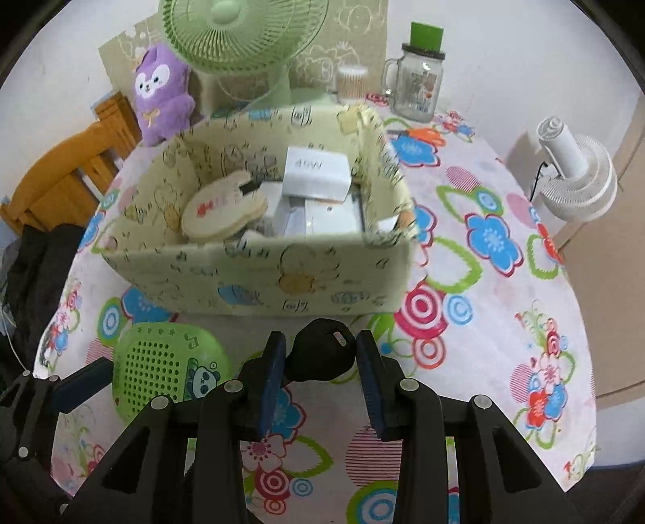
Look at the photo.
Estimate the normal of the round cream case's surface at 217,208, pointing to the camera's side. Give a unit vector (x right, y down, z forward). x=-0.12, y=-0.51, z=-0.85
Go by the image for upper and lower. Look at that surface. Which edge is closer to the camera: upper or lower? Lower.
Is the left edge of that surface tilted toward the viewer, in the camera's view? No.
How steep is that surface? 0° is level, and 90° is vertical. 5°.
